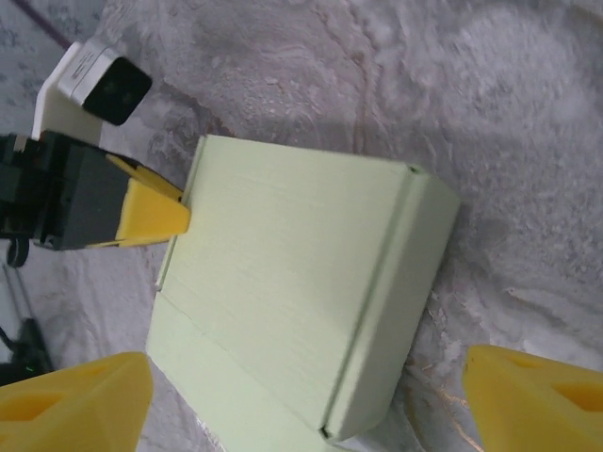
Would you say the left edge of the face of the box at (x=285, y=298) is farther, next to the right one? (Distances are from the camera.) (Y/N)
Y

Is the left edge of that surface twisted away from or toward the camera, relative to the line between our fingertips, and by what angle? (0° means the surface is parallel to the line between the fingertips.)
away from the camera by 41°

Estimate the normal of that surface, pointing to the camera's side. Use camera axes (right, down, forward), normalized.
(-0.67, -0.17, -0.72)

